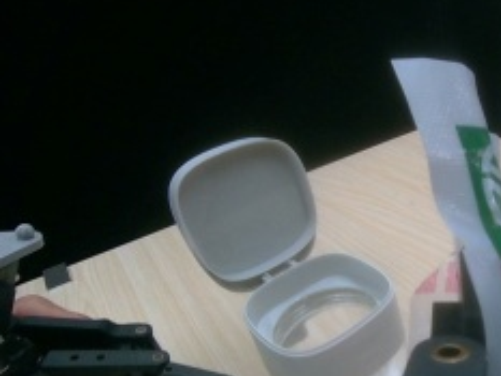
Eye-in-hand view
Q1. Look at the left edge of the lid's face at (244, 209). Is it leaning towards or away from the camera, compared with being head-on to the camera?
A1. towards the camera

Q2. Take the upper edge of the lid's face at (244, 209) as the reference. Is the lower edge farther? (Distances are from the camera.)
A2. yes

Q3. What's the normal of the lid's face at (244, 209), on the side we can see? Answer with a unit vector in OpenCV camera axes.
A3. [0.46, 0.25, -0.85]

